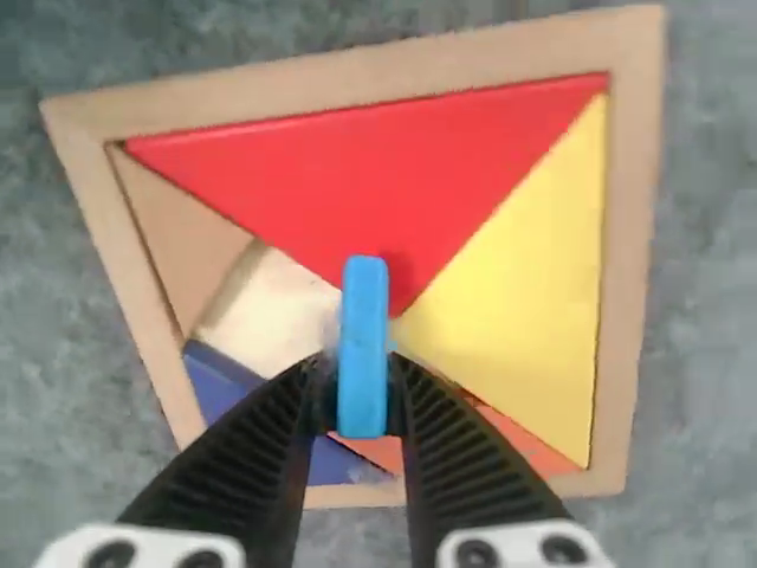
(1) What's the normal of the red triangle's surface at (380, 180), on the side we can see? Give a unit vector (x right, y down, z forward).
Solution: [-0.04, 0.44, -0.90]
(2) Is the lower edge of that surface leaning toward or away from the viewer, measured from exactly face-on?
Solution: Away
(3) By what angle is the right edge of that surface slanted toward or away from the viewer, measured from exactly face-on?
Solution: 2 deg toward
